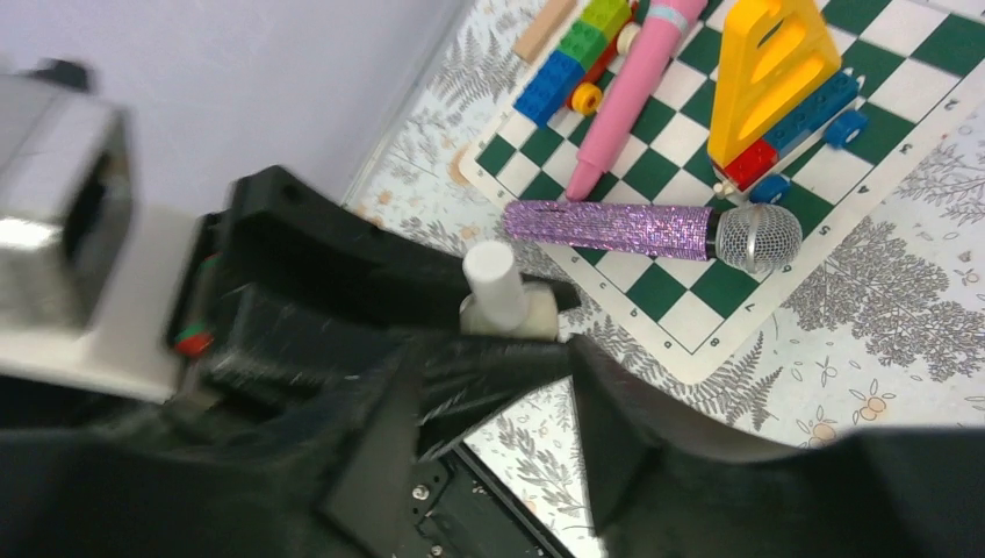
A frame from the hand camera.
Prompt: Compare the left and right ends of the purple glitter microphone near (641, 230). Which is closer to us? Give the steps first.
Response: Ends: right (800, 245); left (503, 216)
Axis, left to right (right, down, forward): x=0.79, y=0.15, z=-0.59
Result: The right end.

